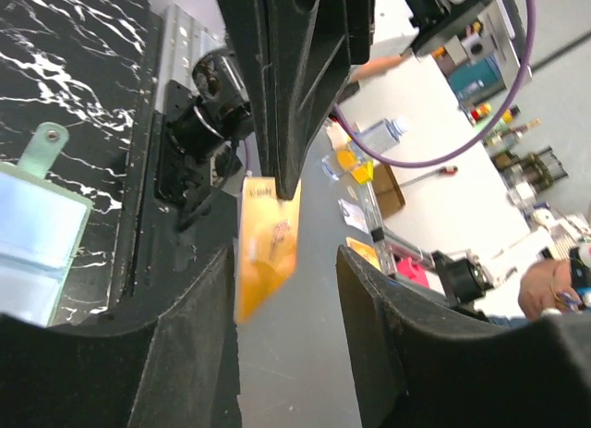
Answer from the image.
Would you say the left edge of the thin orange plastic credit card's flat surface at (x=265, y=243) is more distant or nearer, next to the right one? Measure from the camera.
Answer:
nearer
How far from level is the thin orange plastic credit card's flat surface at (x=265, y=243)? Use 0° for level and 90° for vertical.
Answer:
34°
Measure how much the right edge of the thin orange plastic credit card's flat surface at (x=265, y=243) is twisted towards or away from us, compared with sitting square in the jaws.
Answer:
68° away
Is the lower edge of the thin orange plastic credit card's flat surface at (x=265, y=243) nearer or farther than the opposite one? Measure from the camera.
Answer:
farther
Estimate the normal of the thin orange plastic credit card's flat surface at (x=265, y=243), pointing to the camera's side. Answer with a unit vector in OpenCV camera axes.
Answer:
(0.94, 0.07, -0.34)
